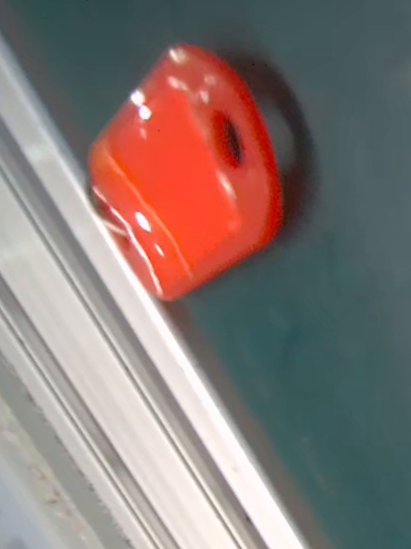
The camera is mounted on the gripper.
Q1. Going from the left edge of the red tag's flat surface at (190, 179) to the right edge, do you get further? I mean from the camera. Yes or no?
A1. No.

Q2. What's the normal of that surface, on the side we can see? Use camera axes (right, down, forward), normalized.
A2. x=-0.79, y=0.19, z=-0.58

